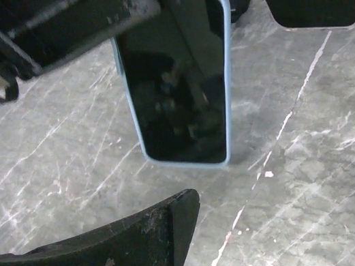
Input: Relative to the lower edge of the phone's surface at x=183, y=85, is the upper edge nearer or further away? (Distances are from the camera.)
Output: Nearer.
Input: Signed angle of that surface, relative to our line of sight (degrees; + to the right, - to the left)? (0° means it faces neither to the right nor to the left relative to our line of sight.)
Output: -20
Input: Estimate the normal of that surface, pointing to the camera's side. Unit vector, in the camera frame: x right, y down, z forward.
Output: x=-0.32, y=0.52, z=-0.79
